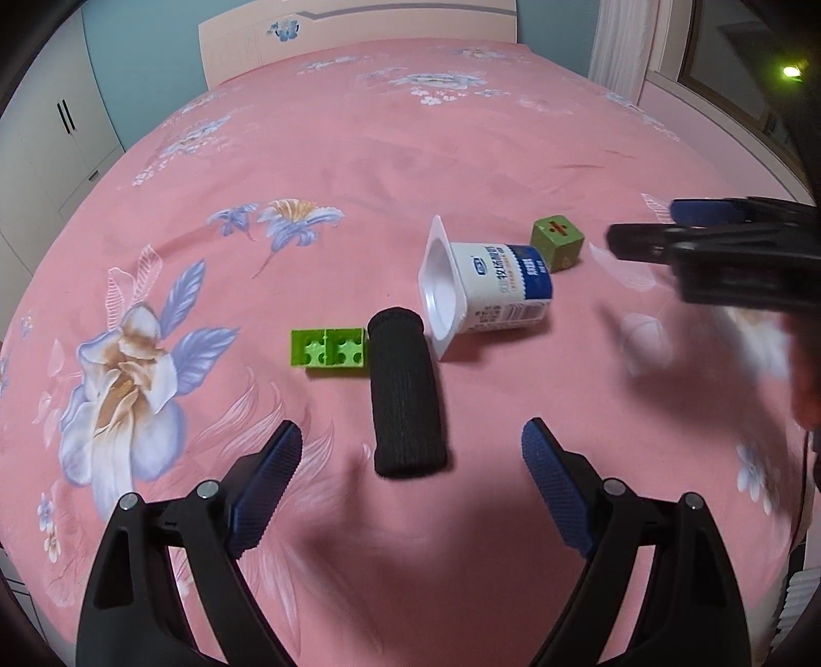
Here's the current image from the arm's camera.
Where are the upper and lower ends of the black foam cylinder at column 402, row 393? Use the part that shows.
column 392, row 308 and column 414, row 477
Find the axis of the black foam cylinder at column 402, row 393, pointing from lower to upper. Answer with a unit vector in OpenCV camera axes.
(-0.13, -0.84, 0.53)
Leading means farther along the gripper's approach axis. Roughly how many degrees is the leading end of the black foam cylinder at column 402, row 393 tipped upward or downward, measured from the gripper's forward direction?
Up by 44 degrees.
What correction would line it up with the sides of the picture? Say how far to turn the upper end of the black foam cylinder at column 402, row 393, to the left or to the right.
Turn it right by 7 degrees.
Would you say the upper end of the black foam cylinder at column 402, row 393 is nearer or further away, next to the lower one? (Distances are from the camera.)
Further away.
